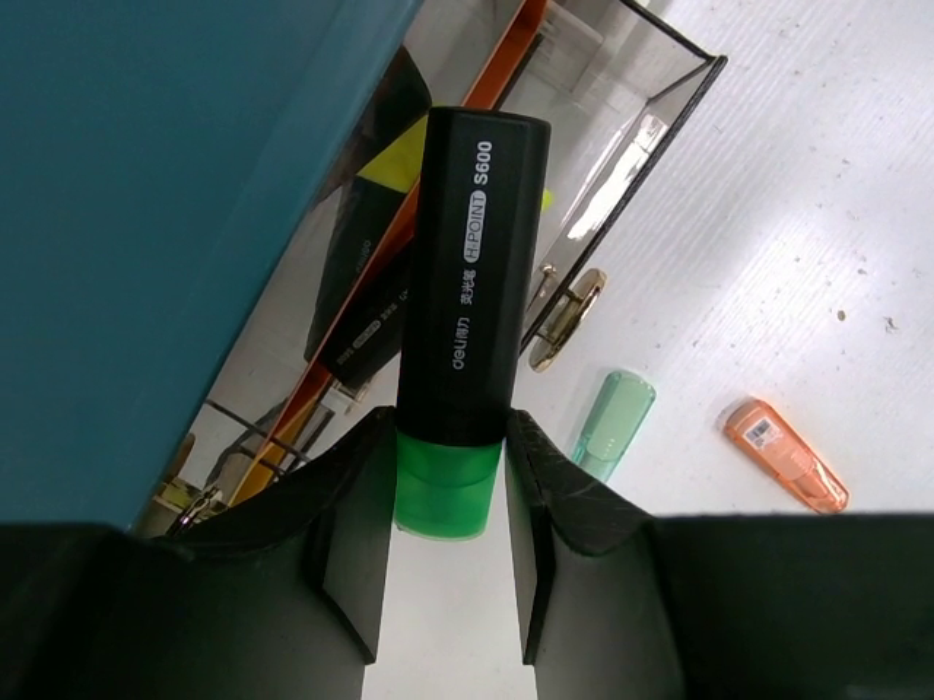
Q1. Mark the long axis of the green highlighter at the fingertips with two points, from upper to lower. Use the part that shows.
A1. [497, 112] and [434, 538]

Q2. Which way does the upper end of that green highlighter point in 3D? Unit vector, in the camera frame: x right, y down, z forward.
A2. (0.14, -0.92, -0.37)

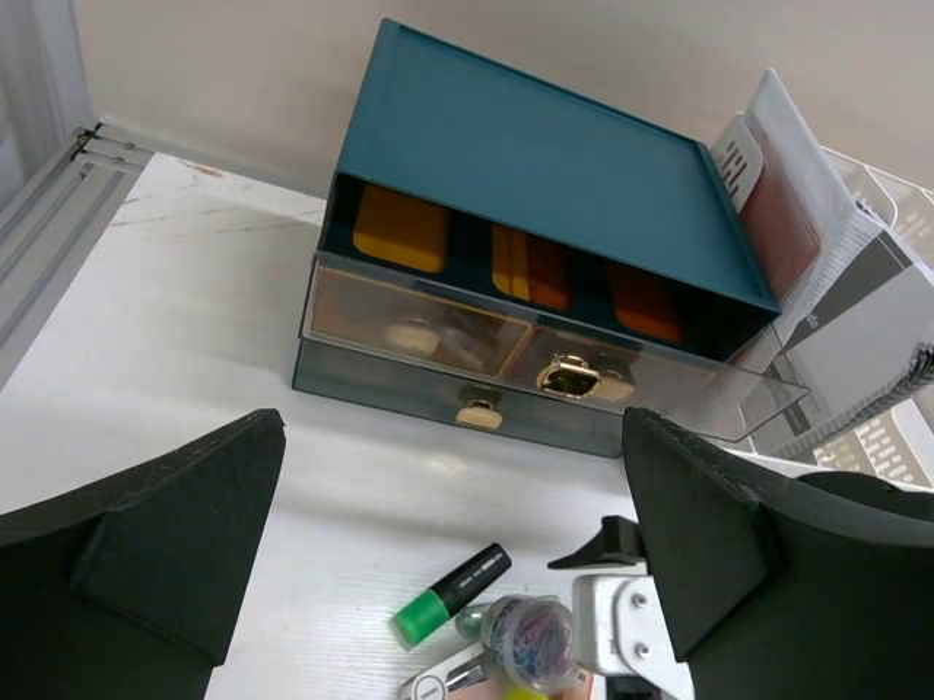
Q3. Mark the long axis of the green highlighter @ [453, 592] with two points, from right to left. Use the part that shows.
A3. [504, 552] and [400, 634]

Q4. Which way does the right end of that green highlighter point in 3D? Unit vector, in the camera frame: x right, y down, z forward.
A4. (0.70, -0.29, 0.65)

